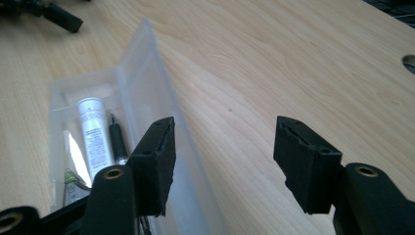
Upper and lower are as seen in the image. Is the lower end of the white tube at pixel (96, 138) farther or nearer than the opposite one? Nearer
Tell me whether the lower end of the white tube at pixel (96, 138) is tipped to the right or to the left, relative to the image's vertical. To the right
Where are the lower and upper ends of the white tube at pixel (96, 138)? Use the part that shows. (103, 178) and (89, 98)
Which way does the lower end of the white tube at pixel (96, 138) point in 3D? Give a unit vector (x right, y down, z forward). [0.38, 0.80, -0.46]
